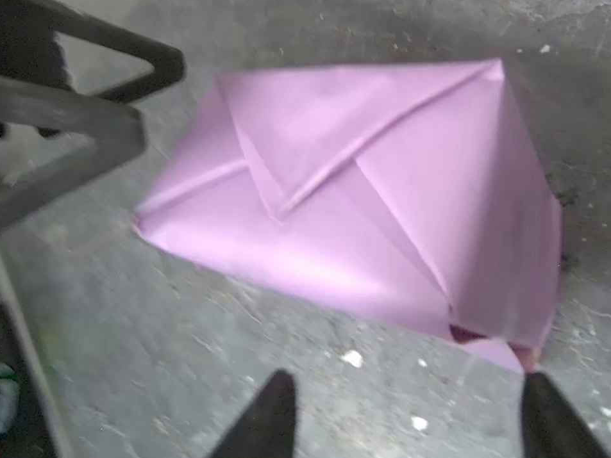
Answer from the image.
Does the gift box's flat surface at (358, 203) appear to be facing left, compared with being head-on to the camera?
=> yes
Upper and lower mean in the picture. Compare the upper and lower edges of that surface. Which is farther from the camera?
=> upper
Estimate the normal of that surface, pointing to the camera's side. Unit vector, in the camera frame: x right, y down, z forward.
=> [-0.56, -0.23, -0.80]
